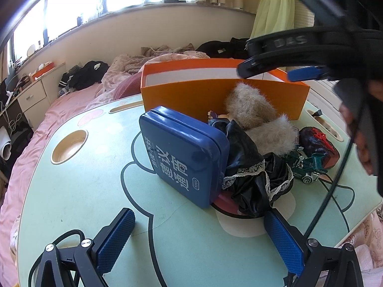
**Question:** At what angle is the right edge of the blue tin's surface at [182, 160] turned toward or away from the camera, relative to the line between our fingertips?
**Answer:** 38 degrees toward the camera.

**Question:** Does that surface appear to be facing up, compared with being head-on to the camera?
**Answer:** Nope.

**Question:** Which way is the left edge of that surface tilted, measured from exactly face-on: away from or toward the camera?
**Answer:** Away from the camera.

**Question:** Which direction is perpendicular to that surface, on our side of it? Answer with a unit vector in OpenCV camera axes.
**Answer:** (-0.64, 0.48, -0.60)

